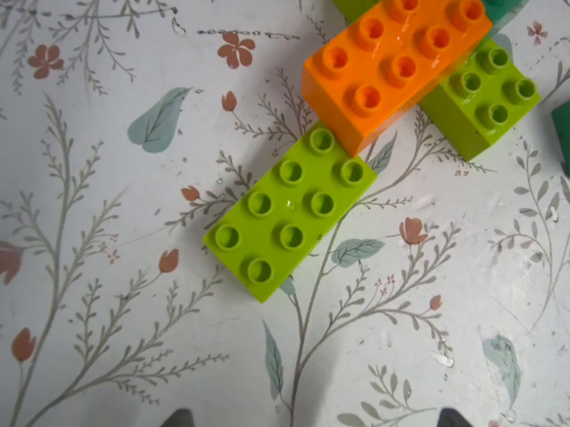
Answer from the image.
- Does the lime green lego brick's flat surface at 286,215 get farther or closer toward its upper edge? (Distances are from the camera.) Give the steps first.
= Normal (right, down, forward): (0.00, -0.20, -0.98)
Result: farther
